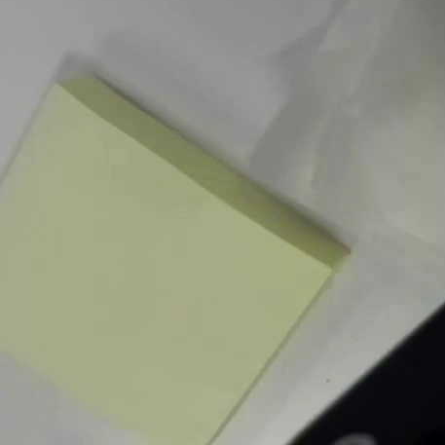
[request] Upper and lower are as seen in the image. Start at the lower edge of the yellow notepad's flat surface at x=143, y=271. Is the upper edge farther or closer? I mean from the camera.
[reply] closer
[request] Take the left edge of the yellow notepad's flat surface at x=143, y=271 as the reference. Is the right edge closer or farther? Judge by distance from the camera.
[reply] closer
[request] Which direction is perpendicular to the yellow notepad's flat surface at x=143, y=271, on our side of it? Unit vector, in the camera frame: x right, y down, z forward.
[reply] (-0.51, 0.42, -0.75)
